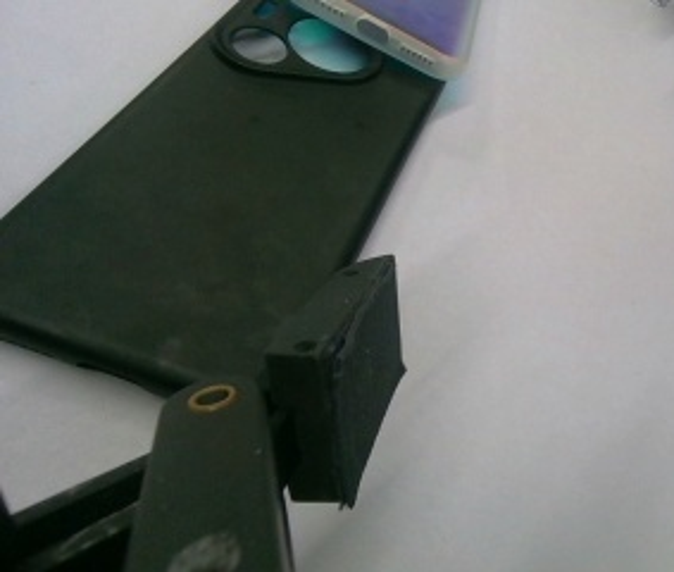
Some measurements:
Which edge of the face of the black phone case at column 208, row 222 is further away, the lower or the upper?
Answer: Upper
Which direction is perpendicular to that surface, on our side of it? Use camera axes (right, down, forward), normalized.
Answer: x=0.12, y=-0.44, z=-0.89
